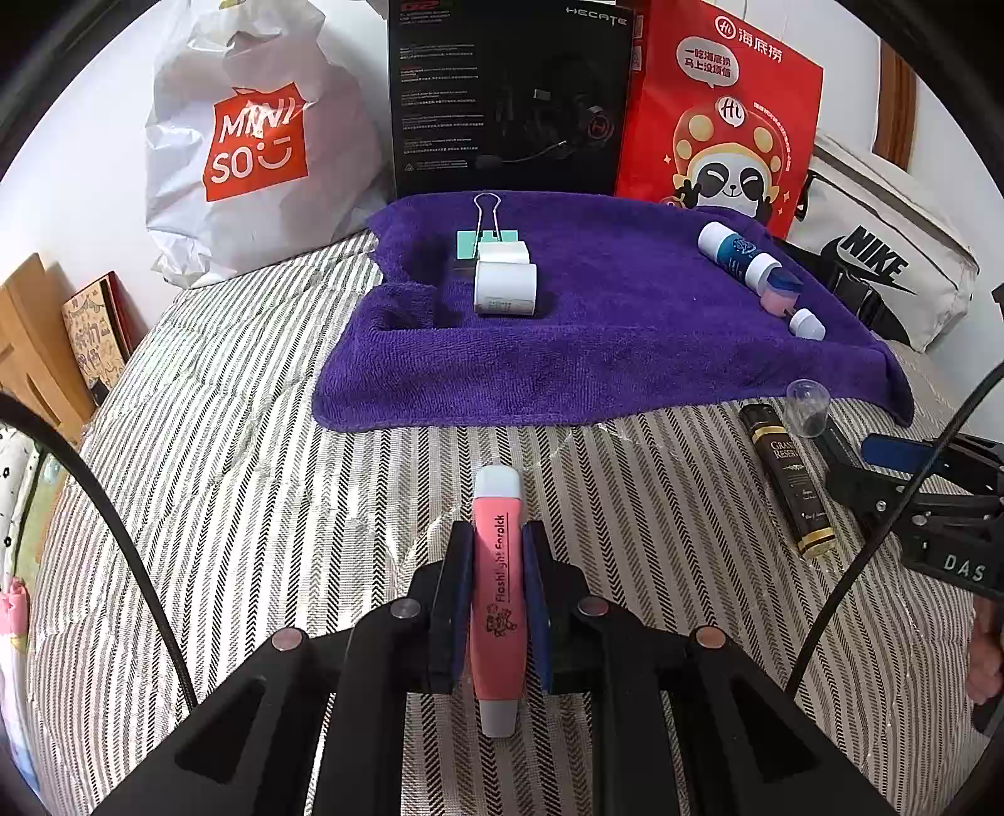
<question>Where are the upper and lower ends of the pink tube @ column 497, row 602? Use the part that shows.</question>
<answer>column 497, row 465 and column 497, row 736</answer>
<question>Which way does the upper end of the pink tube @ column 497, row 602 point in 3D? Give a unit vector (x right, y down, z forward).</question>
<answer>x=-0.01, y=-0.81, z=0.59</answer>
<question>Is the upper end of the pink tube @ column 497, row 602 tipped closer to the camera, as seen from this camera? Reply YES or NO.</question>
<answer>NO</answer>
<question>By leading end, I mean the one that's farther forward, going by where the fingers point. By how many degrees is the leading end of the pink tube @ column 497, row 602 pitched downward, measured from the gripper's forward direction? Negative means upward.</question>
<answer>-43</answer>
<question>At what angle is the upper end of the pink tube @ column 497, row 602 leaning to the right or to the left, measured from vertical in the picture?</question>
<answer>0°</answer>
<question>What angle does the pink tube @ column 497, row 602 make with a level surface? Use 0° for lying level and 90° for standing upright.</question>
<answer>7°</answer>
